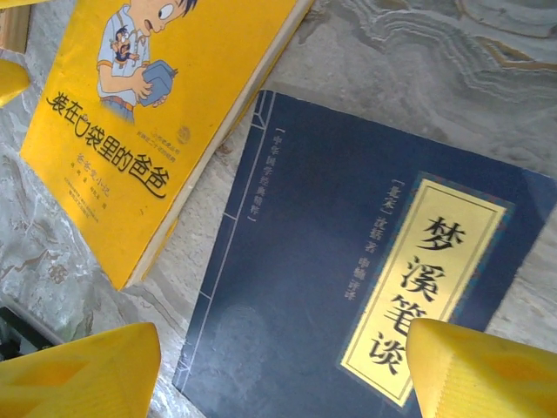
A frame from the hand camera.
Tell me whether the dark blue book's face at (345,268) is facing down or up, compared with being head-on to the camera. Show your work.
Normal (right, down, forward): x=-0.49, y=0.08, z=-0.87
Result: Down

